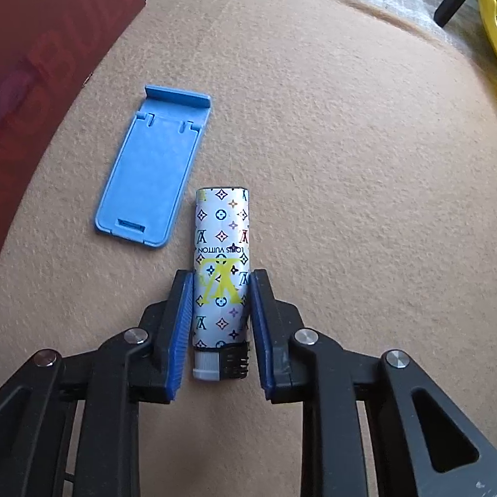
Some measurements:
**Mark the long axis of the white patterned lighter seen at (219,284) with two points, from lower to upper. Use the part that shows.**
(216,380) and (221,187)

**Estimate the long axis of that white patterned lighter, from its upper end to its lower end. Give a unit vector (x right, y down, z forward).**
(0.00, 0.97, -0.23)

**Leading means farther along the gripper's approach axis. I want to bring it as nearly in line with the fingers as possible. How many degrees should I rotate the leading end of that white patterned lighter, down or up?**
Turn it down by 53°

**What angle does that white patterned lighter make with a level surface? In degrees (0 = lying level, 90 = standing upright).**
6°

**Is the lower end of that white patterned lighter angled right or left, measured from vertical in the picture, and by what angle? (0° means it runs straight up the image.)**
Left by 2°

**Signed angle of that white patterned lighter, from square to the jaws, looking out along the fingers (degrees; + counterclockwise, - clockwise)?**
-2

